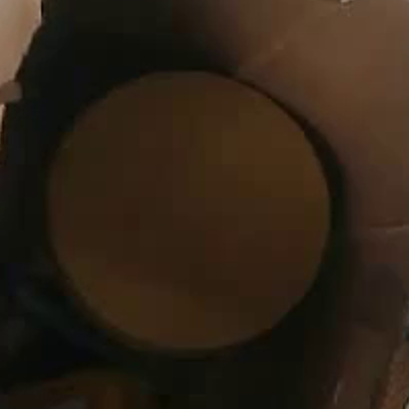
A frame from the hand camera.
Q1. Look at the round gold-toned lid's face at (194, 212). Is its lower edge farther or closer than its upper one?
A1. closer

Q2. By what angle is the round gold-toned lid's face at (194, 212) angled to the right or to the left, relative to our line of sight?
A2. 6° to the right

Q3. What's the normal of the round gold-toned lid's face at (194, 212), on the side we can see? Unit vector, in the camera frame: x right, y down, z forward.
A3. [0.11, -0.30, -0.95]

